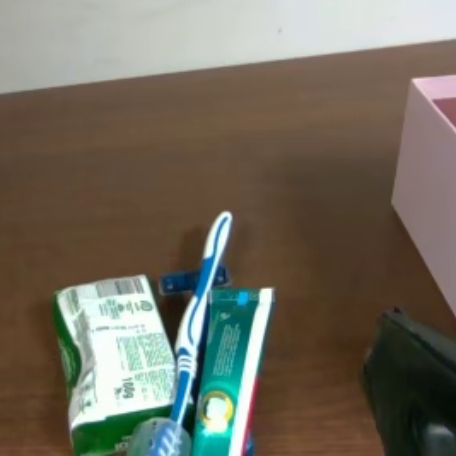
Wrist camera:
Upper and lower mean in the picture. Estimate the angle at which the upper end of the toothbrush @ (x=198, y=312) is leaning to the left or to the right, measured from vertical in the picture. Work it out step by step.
Ends: upper (x=222, y=210); lower (x=171, y=422)
Result: Right by 14 degrees
